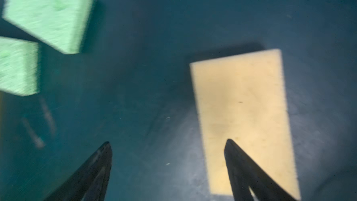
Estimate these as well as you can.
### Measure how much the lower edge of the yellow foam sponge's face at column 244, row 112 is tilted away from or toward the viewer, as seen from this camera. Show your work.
Normal (right, down, forward): (-0.17, 0.27, -0.95)
Result: 19 degrees away

